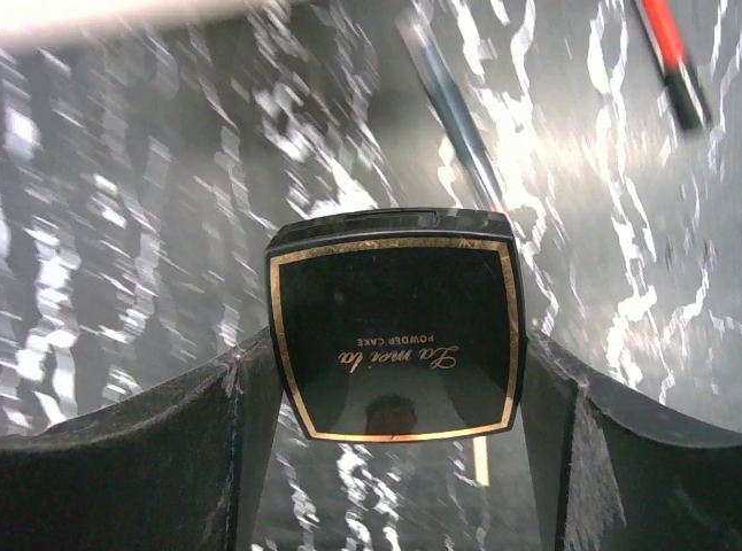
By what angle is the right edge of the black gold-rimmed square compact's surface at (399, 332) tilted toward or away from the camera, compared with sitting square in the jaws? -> 2 degrees toward
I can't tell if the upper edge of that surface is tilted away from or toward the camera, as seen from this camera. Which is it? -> toward
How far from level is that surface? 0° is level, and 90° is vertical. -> 10 degrees
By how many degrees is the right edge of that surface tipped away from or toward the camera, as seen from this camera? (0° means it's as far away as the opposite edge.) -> 4 degrees toward
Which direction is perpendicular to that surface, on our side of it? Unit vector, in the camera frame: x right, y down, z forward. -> (-0.12, 0.26, -0.96)
